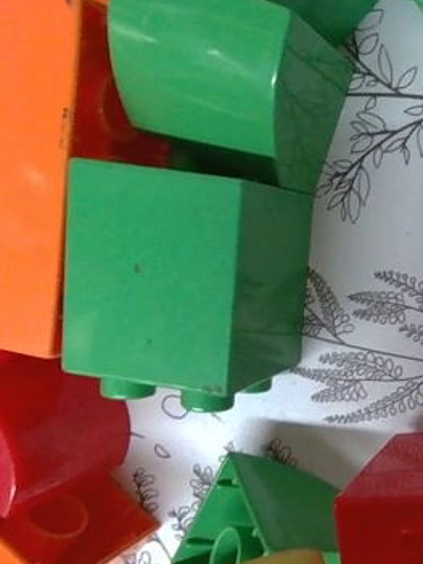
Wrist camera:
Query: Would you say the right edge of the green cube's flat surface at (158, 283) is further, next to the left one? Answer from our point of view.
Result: nope
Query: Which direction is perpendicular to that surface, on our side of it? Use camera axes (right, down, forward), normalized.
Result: [-0.49, 0.05, -0.87]
